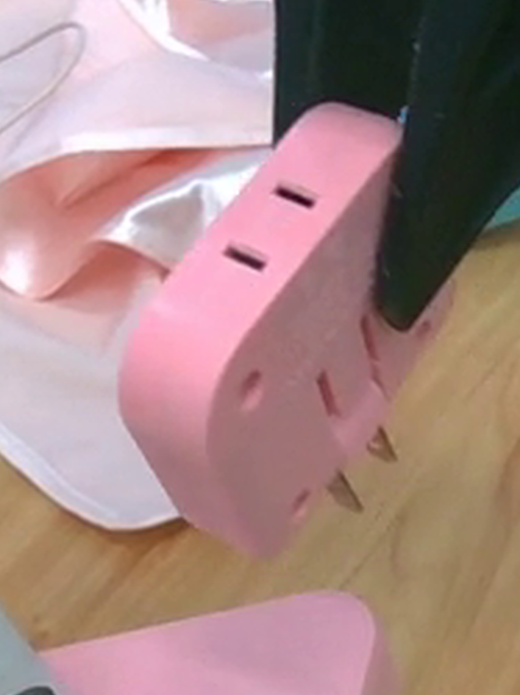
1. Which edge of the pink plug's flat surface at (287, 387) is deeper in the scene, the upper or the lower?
Lower.
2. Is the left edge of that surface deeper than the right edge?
No.
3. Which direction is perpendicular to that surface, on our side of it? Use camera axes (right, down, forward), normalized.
(0.78, 0.36, -0.51)
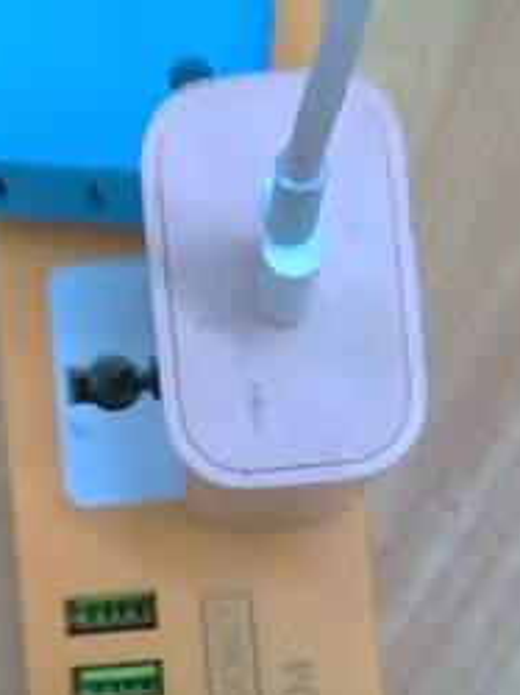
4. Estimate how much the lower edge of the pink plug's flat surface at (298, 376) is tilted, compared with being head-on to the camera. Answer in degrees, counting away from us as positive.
-12
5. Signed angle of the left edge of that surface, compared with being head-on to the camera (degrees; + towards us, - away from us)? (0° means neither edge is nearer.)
5
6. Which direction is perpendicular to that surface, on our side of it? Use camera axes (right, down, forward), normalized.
(0.05, -0.22, -0.97)
